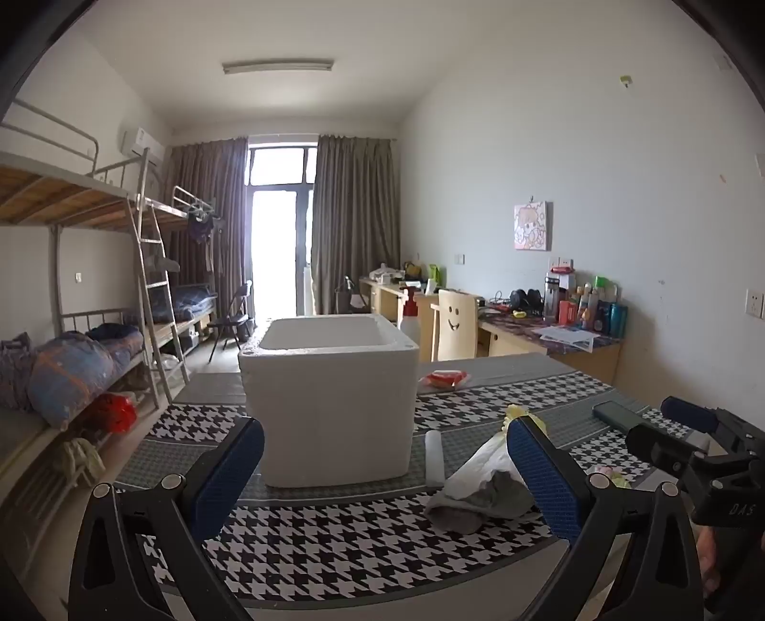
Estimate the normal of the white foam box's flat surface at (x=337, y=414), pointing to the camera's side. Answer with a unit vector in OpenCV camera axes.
x=0.24, y=0.18, z=-0.96

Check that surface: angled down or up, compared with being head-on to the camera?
Down

